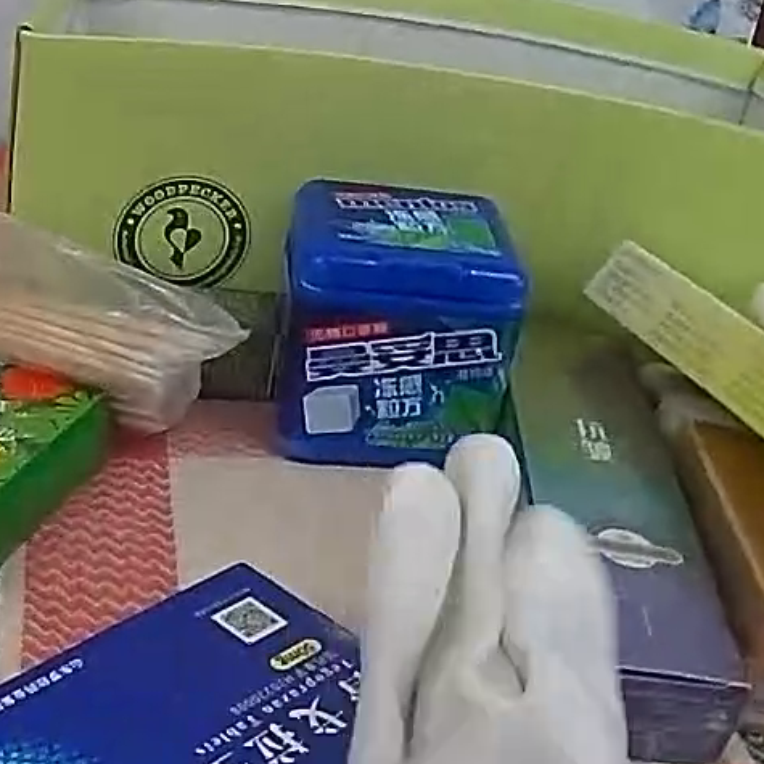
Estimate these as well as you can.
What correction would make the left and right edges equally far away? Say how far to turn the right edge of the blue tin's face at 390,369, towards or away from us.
turn it towards us by 6 degrees
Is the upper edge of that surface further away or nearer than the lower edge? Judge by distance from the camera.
nearer
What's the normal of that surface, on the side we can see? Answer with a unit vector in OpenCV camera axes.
[0.10, 0.46, -0.88]
